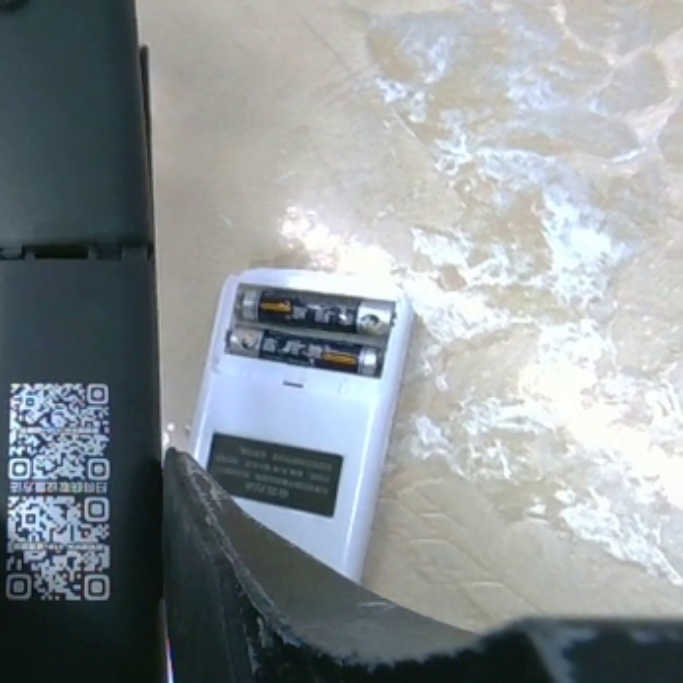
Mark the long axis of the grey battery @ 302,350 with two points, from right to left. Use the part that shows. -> 381,363 and 227,338
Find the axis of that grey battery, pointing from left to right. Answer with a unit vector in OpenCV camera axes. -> x=0.96, y=0.16, z=-0.20
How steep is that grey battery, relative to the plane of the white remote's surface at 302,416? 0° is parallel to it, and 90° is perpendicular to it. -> 1°
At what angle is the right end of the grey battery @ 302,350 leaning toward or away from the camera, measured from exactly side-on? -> 14° toward
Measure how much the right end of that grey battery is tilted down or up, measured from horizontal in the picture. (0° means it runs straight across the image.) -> 9° down
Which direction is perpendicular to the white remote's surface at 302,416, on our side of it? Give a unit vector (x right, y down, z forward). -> x=-0.13, y=-0.29, z=-0.95
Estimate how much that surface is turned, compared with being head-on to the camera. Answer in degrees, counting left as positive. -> 10
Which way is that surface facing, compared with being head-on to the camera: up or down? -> up
